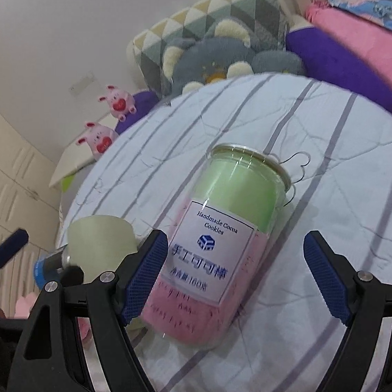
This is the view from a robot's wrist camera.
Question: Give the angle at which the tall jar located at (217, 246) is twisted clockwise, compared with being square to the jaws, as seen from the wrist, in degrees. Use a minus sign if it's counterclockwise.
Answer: 25

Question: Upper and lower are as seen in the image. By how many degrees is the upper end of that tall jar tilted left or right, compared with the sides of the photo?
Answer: 21° right.

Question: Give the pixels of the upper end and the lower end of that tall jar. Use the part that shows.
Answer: (254, 150) and (179, 341)

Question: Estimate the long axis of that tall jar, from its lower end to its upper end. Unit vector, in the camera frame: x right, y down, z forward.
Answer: x=0.40, y=-0.89, z=0.21

